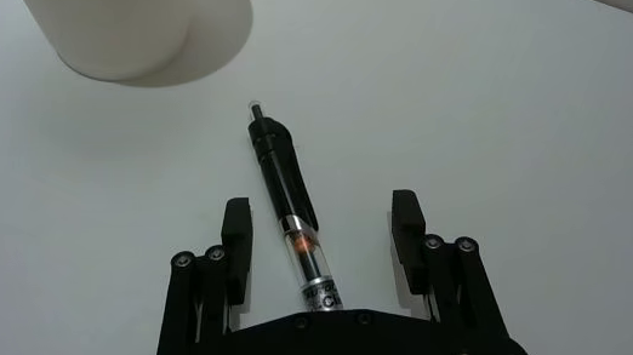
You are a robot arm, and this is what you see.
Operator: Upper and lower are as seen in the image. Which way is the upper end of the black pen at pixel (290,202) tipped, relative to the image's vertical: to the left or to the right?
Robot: Left
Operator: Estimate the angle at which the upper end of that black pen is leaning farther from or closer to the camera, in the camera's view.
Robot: Farther by 21 degrees
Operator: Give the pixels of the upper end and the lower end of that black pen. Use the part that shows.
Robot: (257,100) and (327,313)
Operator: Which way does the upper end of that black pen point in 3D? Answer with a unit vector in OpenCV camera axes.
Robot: [-0.33, -0.87, 0.37]
